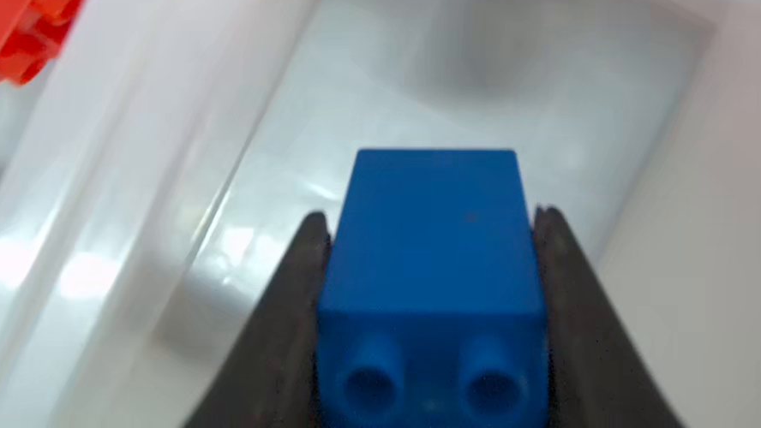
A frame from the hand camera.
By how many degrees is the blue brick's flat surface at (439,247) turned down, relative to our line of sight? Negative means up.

-53

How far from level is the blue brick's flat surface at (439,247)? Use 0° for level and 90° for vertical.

82°

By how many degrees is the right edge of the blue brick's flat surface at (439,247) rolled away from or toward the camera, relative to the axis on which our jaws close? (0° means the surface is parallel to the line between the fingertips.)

Away by 1°

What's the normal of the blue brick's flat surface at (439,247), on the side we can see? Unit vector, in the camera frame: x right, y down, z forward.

x=-0.02, y=-0.82, z=-0.57

